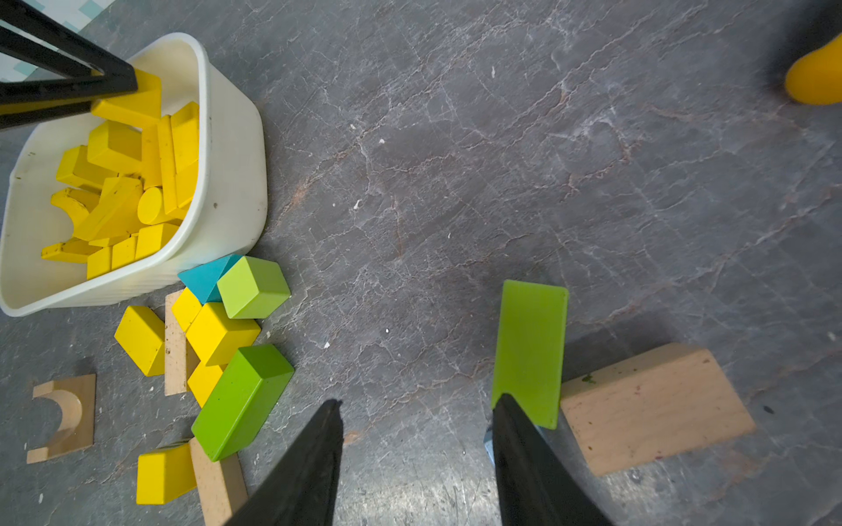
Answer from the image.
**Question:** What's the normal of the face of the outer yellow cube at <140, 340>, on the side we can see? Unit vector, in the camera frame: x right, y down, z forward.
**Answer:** (-0.32, -0.17, -0.93)

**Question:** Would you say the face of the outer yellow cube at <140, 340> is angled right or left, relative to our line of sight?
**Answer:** left

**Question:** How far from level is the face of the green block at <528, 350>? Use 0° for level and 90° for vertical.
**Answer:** 1 deg

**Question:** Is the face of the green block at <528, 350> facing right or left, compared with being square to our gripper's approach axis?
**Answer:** left

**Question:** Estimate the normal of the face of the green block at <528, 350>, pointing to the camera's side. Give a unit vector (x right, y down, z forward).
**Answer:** (-0.33, -0.17, -0.93)

